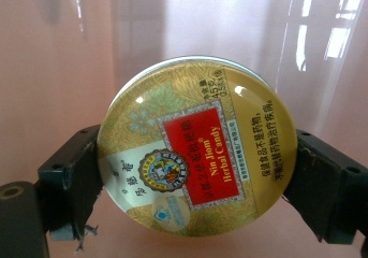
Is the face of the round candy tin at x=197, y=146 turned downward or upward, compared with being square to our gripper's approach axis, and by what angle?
downward by 1°
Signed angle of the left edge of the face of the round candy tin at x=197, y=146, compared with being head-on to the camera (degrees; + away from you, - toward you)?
-5
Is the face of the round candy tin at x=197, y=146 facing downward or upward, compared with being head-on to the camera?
downward
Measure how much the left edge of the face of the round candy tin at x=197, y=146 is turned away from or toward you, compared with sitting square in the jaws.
away from me by 3°
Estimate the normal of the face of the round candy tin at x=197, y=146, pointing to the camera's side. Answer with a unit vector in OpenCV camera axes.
(0.03, 0.32, -0.95)
